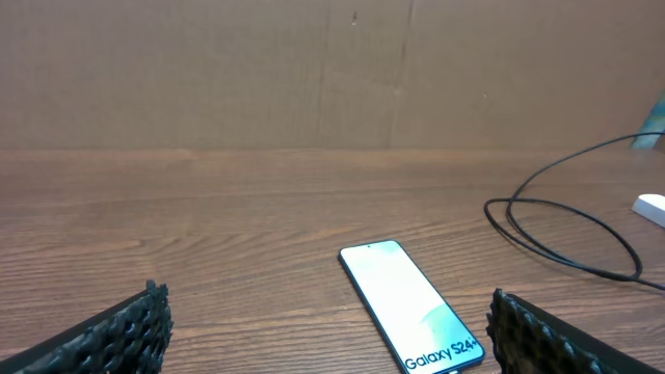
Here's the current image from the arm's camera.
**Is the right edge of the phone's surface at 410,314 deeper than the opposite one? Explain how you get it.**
Normal (right, down, forward): [0.08, -0.87, -0.49]
Result: yes

